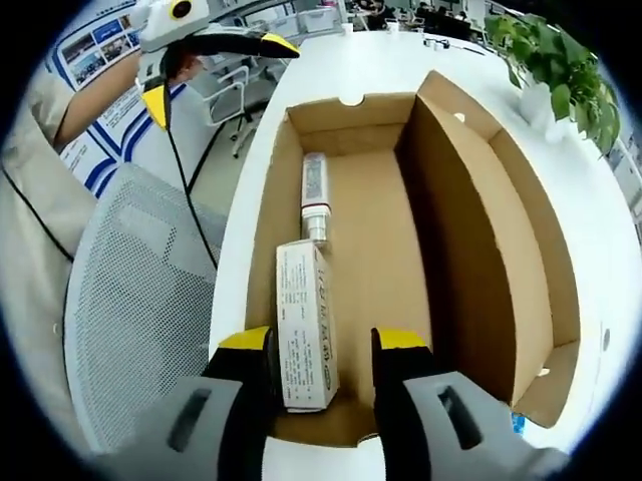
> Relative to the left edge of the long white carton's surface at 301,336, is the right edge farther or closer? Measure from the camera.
Closer
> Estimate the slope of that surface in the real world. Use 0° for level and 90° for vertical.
6 degrees
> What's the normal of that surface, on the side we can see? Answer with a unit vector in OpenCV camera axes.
[-0.15, -0.52, -0.84]
